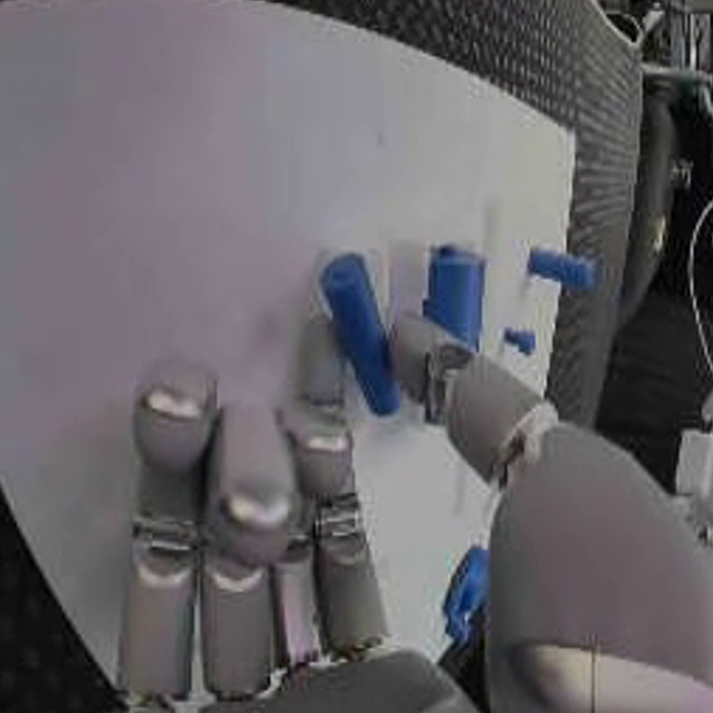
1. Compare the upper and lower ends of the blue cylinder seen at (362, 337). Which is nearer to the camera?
Upper
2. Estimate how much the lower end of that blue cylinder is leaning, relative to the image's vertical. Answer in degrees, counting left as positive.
-19
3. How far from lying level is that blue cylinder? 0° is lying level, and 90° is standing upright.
2°
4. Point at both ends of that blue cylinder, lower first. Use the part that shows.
(389, 414) and (335, 258)
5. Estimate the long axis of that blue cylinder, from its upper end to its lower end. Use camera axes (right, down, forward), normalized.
[0.33, 0.72, 0.61]
